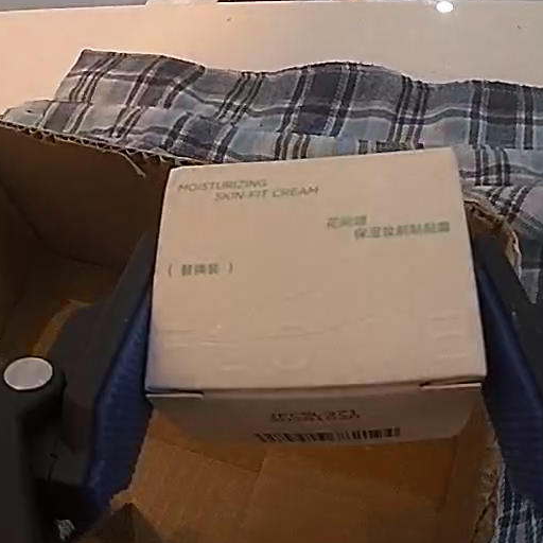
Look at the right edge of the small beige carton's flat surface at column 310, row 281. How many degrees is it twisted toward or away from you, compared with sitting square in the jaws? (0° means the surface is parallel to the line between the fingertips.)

Toward by 5°.

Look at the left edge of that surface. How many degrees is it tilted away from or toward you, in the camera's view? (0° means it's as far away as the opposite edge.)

Away by 5°.

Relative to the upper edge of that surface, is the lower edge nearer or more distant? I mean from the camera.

Nearer.

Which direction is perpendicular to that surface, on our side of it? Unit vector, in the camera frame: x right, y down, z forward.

x=-0.13, y=-0.40, z=-0.91

